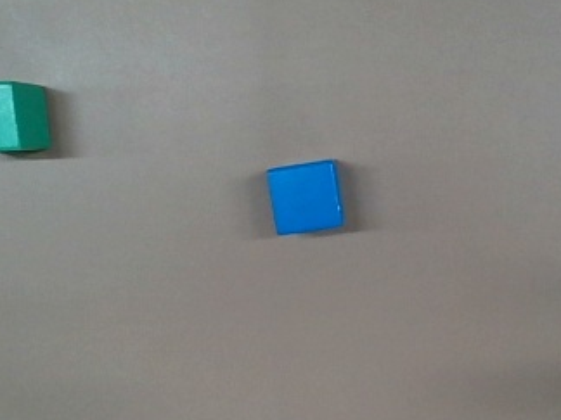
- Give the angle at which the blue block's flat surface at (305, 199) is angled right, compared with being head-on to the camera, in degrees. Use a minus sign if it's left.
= -9
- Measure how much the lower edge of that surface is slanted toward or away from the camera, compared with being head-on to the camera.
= Away by 5 degrees
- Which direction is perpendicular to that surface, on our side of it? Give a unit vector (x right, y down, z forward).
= x=-0.19, y=0.10, z=-0.98
